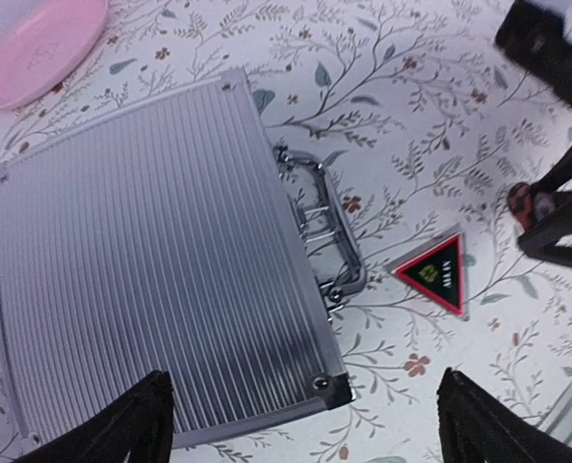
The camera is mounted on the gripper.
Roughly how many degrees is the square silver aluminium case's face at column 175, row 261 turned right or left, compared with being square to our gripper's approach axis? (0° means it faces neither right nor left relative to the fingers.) right by 3°
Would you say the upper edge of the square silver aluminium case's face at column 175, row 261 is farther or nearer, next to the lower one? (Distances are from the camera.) farther
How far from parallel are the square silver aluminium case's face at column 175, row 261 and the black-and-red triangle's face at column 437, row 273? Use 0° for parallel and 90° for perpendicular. 2°
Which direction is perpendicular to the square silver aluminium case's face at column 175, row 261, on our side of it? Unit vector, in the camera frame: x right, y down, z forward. (-0.02, -0.27, -0.96)
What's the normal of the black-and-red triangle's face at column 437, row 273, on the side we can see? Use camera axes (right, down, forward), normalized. (-0.04, -0.30, -0.95)
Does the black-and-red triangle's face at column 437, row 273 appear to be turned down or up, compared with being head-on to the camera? up
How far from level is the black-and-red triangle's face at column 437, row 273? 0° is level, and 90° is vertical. 2°
